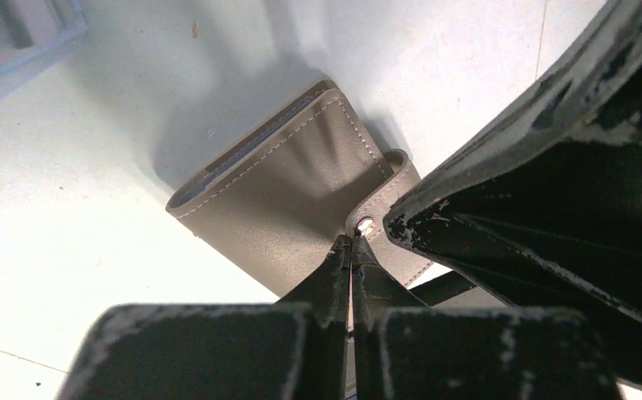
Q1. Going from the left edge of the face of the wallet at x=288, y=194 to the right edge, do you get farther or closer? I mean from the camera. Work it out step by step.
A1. Normal (right, down, forward): (0.26, 0.42, -0.87)
Result: Farther

